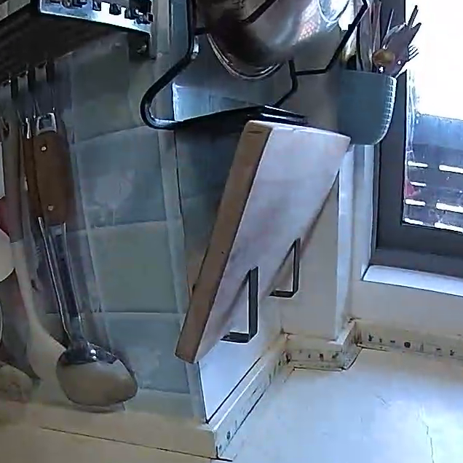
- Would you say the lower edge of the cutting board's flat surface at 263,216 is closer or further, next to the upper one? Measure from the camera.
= further
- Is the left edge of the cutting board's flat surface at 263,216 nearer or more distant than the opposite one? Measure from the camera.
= nearer
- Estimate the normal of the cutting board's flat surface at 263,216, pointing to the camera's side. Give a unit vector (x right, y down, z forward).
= [0.87, 0.37, -0.33]
